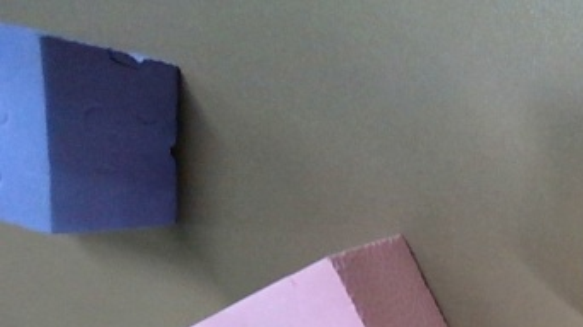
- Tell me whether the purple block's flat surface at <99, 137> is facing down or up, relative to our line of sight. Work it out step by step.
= Normal (right, down, forward): [0.84, 0.15, -0.52]
Result: down
